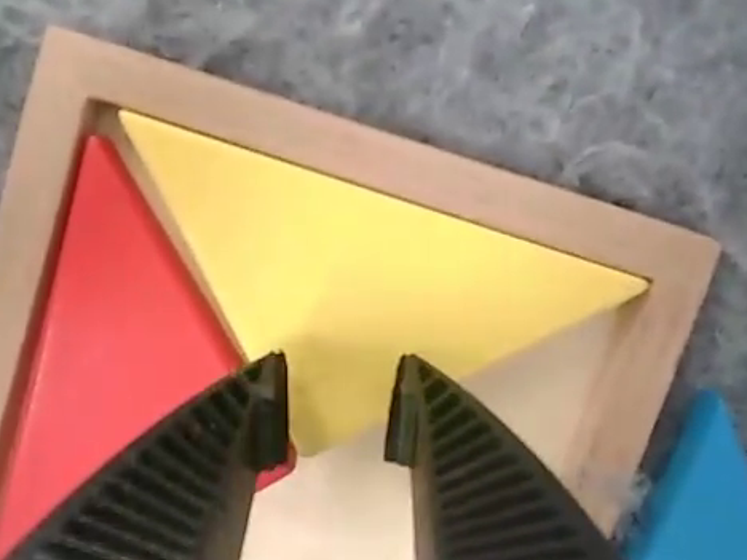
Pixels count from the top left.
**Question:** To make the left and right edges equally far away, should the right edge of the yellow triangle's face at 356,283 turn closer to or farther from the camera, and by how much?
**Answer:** 0°

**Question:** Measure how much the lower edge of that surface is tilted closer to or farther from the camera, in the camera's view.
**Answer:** farther from the camera by 6°

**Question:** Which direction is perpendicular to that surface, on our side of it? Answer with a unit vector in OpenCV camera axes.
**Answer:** (0.03, 0.11, -0.99)

